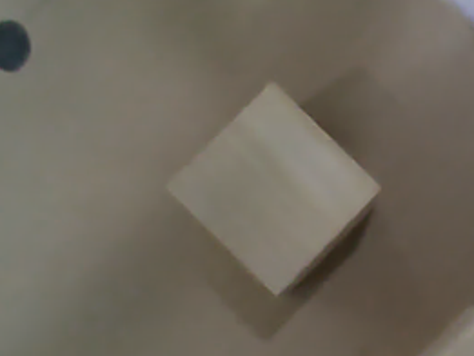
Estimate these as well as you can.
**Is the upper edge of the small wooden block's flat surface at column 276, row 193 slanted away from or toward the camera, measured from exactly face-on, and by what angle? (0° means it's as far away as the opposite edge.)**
7° away from the camera

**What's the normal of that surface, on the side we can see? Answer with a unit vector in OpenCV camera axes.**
(-0.15, -0.13, -0.98)

